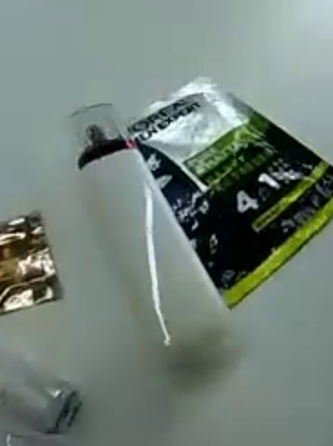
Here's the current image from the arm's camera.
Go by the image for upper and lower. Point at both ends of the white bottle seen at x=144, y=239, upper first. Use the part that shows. x=86, y=108 and x=209, y=365
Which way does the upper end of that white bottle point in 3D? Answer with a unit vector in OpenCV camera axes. x=-0.40, y=-0.77, z=0.50
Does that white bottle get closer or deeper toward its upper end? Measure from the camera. Deeper.
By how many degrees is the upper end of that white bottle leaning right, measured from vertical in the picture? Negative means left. -26
